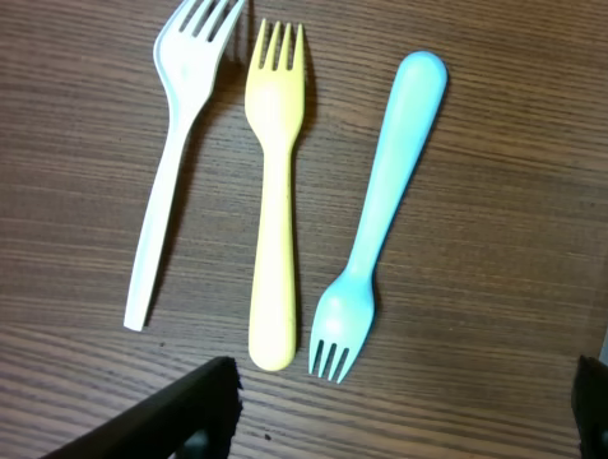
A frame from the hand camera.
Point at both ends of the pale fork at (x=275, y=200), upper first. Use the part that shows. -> (x=276, y=21) and (x=274, y=369)
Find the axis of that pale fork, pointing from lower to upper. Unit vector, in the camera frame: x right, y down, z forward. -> (0.01, -0.99, -0.11)
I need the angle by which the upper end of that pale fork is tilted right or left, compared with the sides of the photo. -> 0°.
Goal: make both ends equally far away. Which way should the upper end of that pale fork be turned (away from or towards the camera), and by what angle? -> Turn it away from the camera by 3°.
